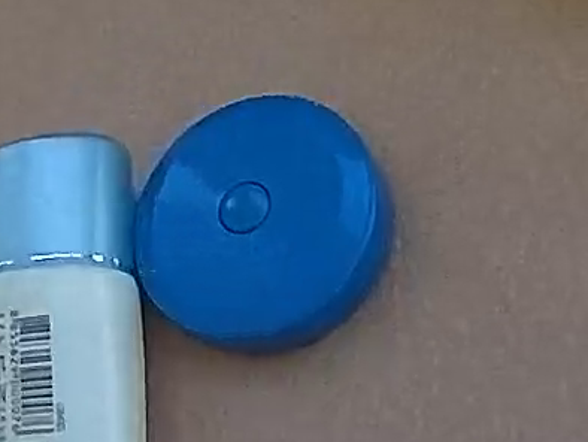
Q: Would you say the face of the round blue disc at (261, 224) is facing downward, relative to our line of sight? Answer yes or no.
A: No.
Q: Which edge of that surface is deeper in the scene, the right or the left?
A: Left.
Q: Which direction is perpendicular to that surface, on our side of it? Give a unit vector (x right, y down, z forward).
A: (-0.35, -0.33, -0.87)
